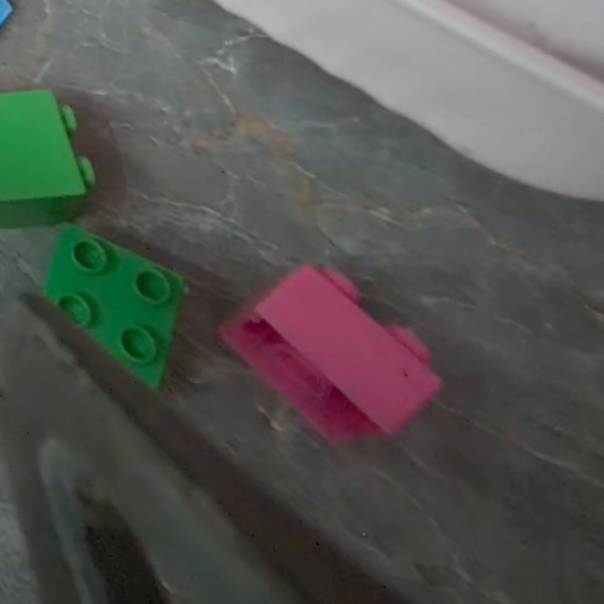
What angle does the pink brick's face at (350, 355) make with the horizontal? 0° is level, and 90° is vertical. 1 degree
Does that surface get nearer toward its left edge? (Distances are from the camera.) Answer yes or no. yes
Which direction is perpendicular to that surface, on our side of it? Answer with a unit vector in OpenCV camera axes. x=0.35, y=-0.25, z=-0.90
